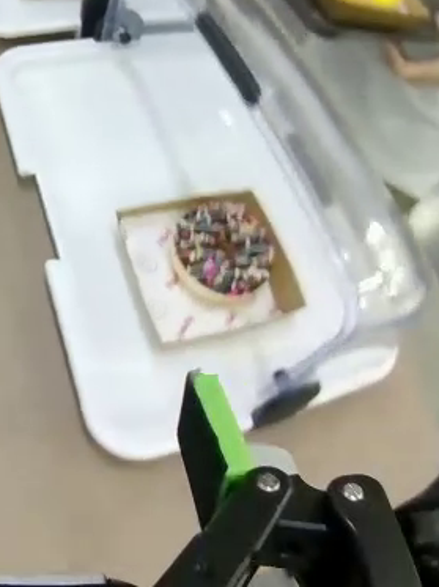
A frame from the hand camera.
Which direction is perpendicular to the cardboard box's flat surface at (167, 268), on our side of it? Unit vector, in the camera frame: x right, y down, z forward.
(0.15, -0.38, -0.91)
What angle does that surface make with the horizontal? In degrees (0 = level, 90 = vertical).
7°
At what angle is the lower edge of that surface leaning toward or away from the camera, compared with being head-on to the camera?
toward by 25°
